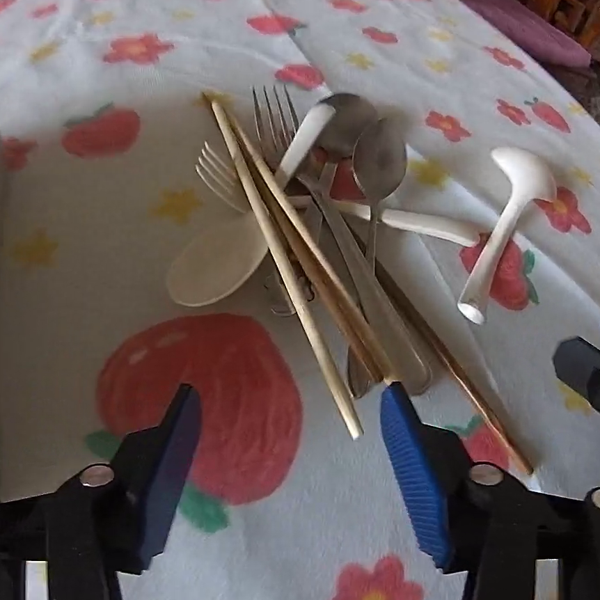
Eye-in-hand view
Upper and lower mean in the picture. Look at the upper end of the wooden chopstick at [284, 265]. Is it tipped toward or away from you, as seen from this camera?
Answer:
away
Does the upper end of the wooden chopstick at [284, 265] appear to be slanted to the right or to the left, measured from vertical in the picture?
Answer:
left
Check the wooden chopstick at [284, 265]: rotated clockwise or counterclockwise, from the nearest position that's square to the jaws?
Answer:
CCW
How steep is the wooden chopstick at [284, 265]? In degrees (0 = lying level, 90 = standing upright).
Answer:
2 degrees
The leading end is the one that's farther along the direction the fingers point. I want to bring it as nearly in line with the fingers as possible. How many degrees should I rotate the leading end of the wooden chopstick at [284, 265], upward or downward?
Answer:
turn it 44 degrees down
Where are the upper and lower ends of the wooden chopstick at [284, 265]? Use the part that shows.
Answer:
[210, 94] and [358, 437]
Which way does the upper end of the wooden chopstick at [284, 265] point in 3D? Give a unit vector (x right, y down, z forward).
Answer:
x=-0.35, y=-0.82, z=0.45
